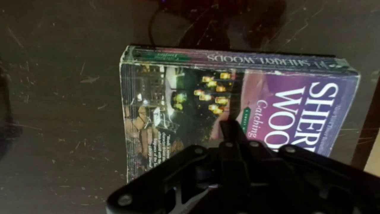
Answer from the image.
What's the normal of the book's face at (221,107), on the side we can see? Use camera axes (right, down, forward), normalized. (-0.02, 0.39, -0.92)
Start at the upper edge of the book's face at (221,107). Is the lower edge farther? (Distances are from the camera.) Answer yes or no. yes
